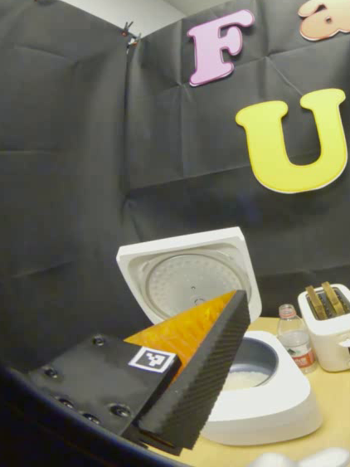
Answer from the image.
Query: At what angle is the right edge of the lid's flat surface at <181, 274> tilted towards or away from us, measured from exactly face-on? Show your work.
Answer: Normal (right, down, forward): [-0.04, 0.45, -0.89]
Result: 0 degrees.
